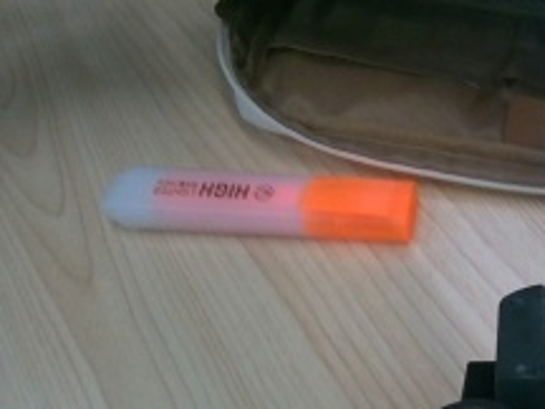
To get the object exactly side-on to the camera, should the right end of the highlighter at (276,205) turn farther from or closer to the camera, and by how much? turn it 30 degrees farther from the camera
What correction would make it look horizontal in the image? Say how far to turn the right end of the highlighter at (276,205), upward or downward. turn it 3 degrees up
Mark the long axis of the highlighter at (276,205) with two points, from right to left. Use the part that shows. (417,211) and (103,197)
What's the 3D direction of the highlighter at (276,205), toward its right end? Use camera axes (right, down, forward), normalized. x=0.88, y=0.01, z=-0.47
